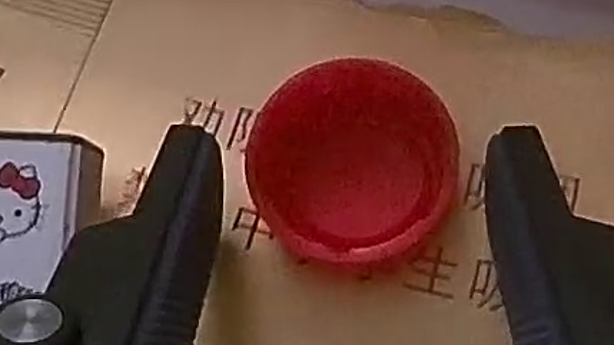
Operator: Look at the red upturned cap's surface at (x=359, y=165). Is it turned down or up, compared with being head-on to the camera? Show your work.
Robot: Normal (right, down, forward): x=-0.10, y=0.19, z=-0.98
Result: down
